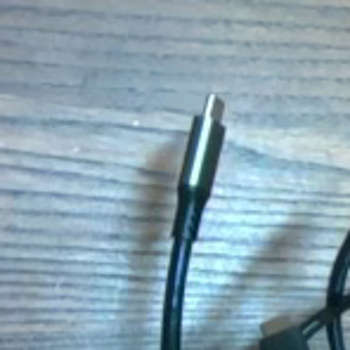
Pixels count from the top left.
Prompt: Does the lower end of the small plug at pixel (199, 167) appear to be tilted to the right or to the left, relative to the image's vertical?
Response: To the left

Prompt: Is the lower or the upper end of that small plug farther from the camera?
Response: The upper end

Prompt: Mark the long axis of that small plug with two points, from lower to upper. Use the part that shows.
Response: (182, 239) and (216, 95)

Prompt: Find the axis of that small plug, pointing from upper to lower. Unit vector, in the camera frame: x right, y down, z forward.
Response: (-0.23, 0.94, -0.25)

